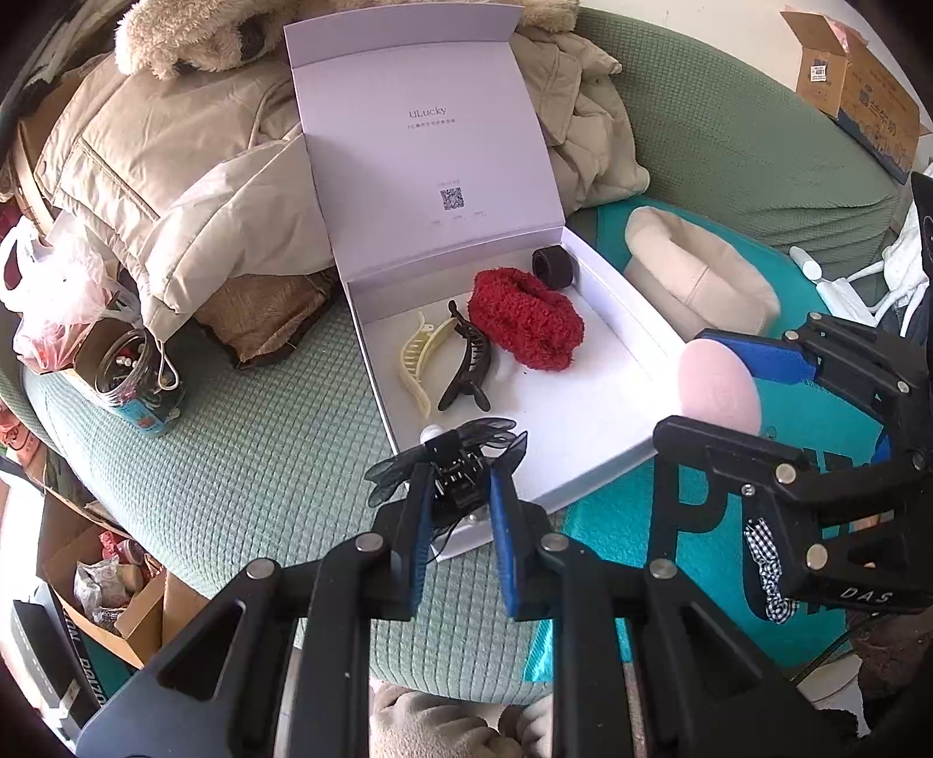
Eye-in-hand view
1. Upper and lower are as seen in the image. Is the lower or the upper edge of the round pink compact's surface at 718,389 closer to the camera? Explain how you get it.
Normal (right, down, forward): [0.07, -0.38, -0.92]
Result: Lower
